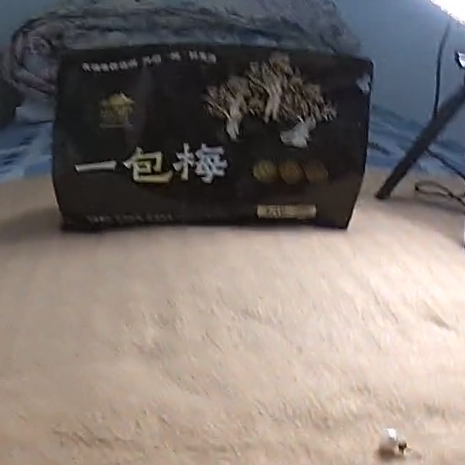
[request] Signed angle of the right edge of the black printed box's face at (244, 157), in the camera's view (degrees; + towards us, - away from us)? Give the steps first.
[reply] Normal (right, down, forward): x=0.10, y=0.13, z=-0.99
Result: -7
